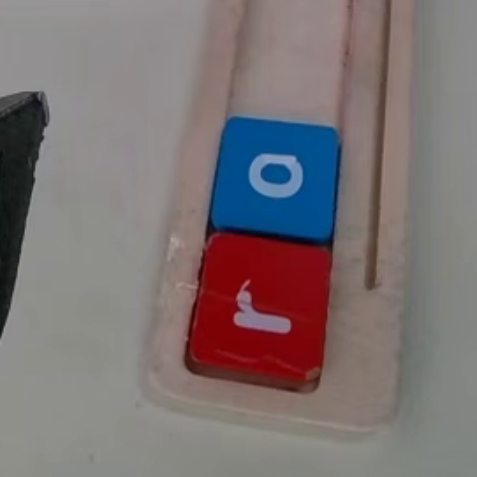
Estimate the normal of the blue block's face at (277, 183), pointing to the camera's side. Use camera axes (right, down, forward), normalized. x=-0.04, y=-0.23, z=-0.97
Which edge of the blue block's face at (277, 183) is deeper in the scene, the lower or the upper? upper
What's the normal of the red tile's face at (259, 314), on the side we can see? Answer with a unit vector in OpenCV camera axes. x=-0.02, y=-0.23, z=-0.97
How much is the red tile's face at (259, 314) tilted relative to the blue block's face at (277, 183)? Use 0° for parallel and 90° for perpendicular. 1 degree
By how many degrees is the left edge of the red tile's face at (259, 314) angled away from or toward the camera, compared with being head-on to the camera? 0 degrees
